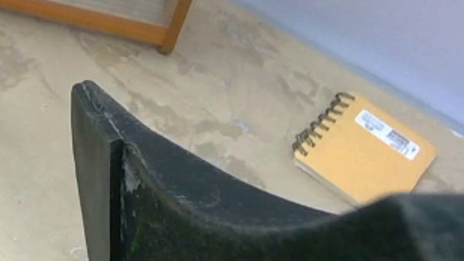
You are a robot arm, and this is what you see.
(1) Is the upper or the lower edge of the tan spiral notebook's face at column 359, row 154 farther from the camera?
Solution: the upper edge
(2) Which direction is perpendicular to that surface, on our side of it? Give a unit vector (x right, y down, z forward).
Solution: [0.35, -0.56, -0.75]
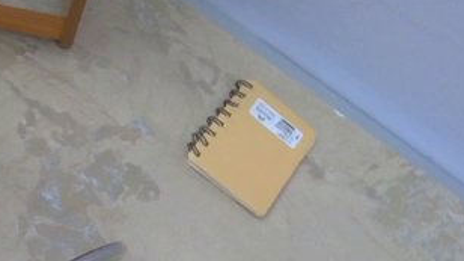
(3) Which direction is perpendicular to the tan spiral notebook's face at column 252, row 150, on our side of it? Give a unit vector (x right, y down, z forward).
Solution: [0.44, -0.45, -0.78]
